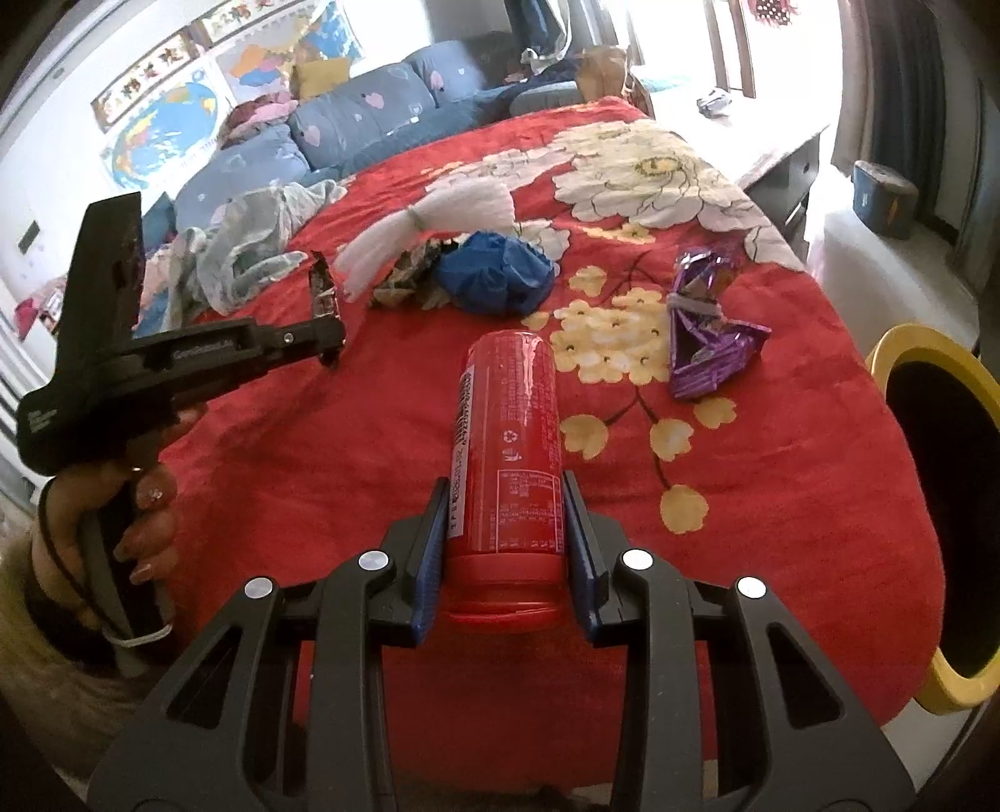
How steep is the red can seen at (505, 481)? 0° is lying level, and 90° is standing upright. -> 4 deg.
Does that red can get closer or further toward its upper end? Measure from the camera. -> Further.
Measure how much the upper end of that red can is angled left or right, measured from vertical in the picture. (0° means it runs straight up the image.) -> Right by 1 deg.
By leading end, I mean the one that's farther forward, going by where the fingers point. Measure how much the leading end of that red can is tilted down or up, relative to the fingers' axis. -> Up by 41 deg.
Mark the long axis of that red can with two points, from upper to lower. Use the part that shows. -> (506, 329) and (504, 632)
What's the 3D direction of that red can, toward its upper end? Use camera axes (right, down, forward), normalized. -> [0.01, -0.84, 0.54]
